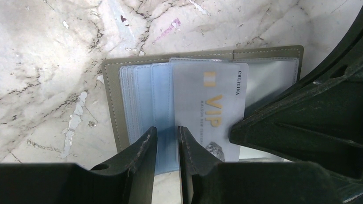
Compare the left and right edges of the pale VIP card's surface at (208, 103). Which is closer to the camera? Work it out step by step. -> Normal (right, down, forward): x=0.08, y=0.28, z=-0.96
Result: left
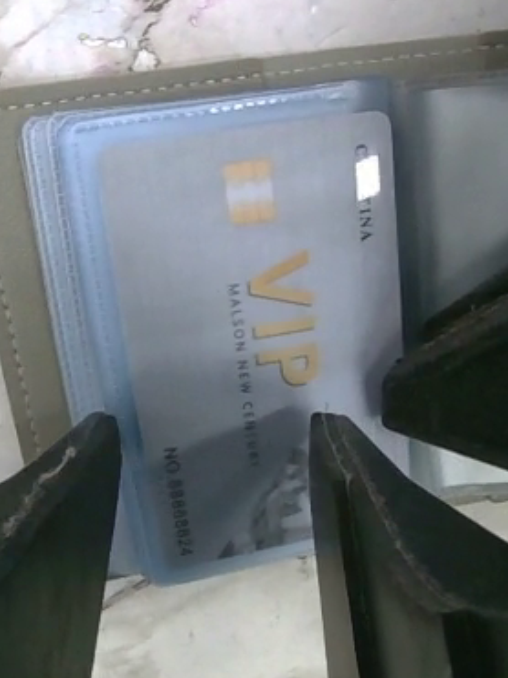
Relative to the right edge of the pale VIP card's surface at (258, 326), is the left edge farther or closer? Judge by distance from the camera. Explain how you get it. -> Normal (right, down, forward): x=0.17, y=0.31, z=-0.94
Result: closer
